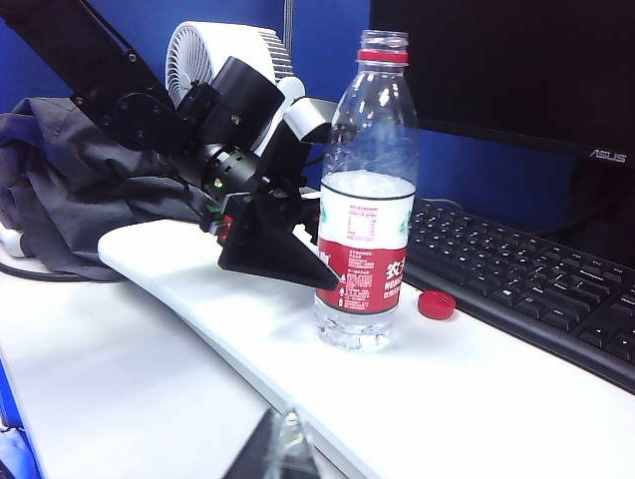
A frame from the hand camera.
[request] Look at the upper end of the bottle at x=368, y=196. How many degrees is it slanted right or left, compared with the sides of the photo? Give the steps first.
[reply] Ends: upper x=379, y=30; lower x=357, y=350
Result: Right by 4 degrees
